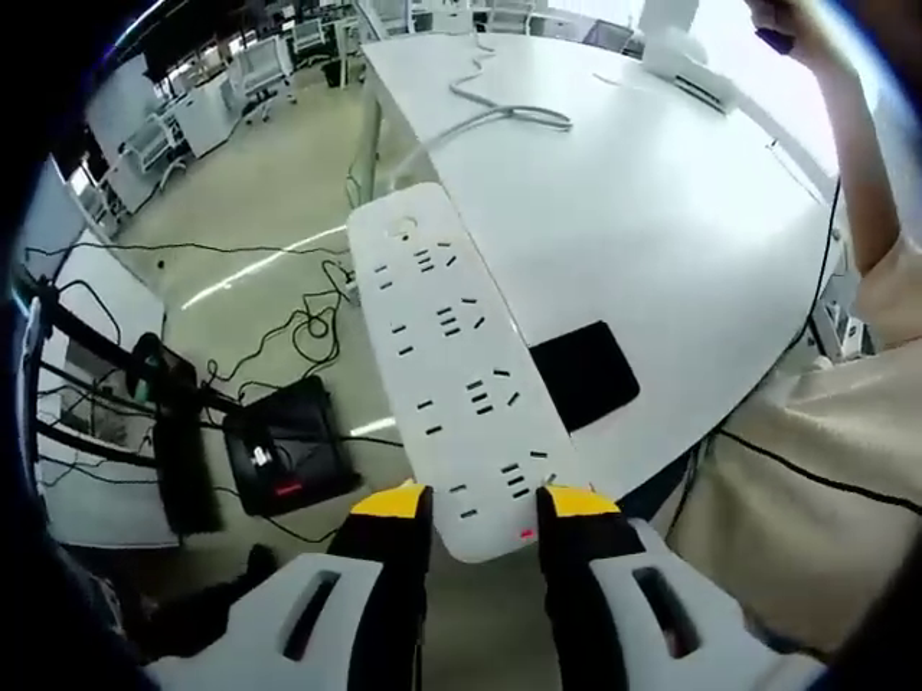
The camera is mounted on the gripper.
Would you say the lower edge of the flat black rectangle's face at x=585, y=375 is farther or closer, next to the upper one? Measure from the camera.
Closer.

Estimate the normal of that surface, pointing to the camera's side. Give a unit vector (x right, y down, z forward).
(0.00, -0.39, -0.92)

